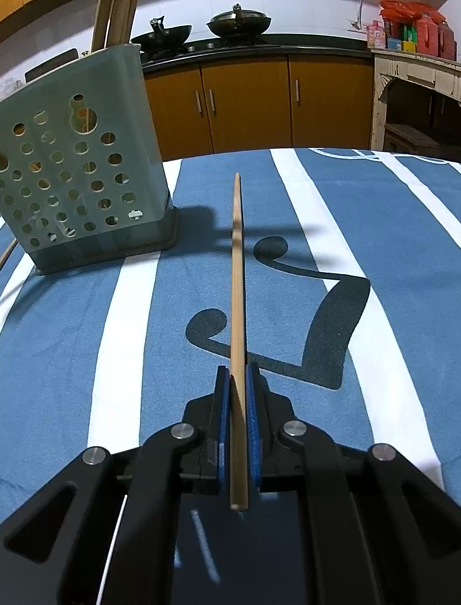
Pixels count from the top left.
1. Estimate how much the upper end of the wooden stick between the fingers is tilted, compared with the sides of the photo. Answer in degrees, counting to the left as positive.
0
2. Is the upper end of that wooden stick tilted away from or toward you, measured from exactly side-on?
away from me
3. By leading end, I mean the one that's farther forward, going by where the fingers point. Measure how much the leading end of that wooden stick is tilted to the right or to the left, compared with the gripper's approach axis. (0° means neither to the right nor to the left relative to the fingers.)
0°
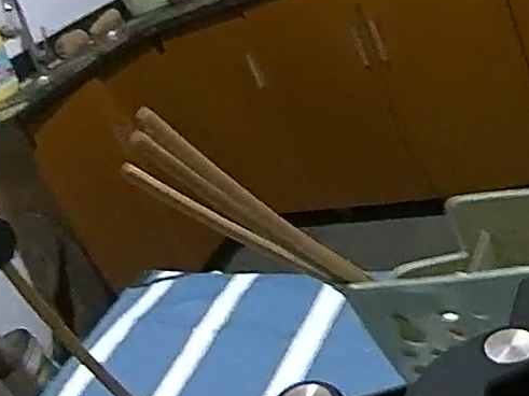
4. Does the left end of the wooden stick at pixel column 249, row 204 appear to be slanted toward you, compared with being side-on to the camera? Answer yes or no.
yes
